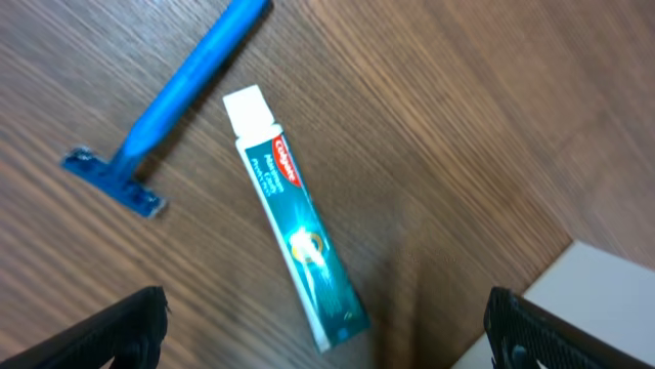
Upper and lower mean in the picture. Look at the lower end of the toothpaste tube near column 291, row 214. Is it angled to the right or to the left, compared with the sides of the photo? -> right
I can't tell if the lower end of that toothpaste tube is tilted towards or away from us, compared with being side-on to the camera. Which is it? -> away
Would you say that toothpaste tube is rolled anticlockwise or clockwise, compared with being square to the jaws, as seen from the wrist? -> anticlockwise
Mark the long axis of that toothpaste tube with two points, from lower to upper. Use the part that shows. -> column 345, row 340 and column 239, row 91
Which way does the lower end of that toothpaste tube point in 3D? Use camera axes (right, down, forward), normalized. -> (0.32, 0.88, 0.36)
